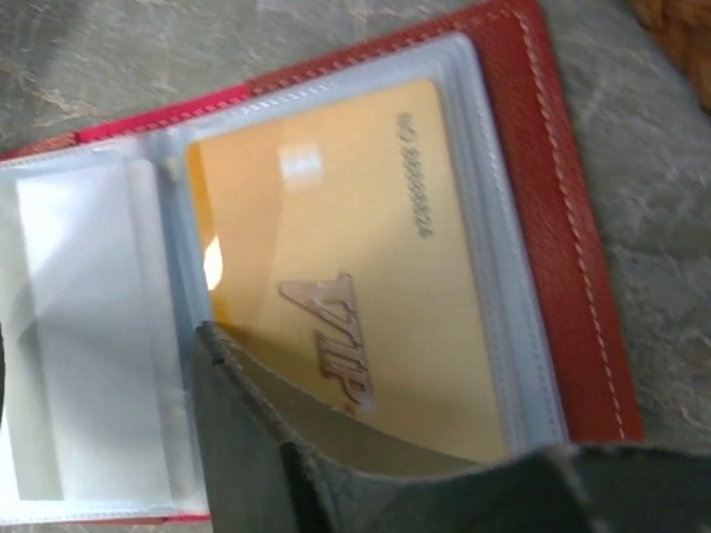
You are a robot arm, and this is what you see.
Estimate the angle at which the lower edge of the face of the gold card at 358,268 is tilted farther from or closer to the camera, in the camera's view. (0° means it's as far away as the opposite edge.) 5 degrees farther from the camera
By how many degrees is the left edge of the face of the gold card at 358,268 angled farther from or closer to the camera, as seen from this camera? 5 degrees farther from the camera
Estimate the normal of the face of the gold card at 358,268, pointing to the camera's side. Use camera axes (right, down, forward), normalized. (-0.09, 0.09, -0.99)
